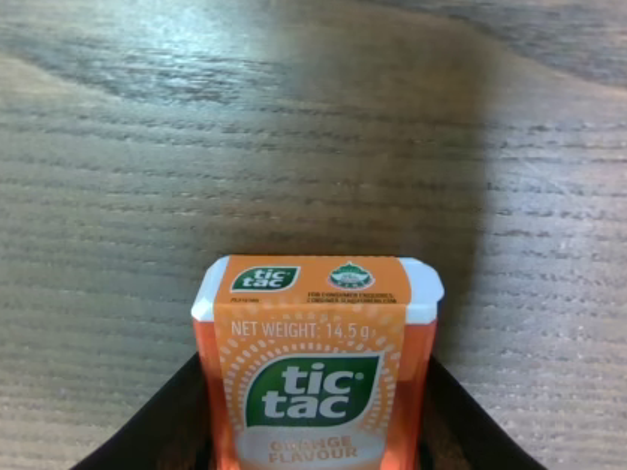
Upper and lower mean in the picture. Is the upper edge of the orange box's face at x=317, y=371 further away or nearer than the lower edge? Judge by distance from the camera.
Nearer.
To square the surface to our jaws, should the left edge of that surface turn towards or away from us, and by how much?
Turn it away from us by 6°.
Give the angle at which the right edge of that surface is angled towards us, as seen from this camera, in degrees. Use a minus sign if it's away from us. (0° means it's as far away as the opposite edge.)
-4
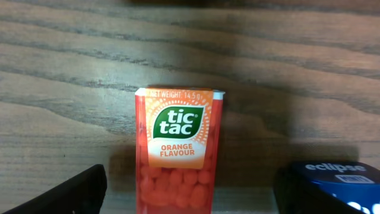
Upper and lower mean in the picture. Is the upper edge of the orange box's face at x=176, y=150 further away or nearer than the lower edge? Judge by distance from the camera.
Nearer.
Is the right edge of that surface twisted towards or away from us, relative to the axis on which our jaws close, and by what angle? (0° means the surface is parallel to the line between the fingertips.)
Away by 6°.
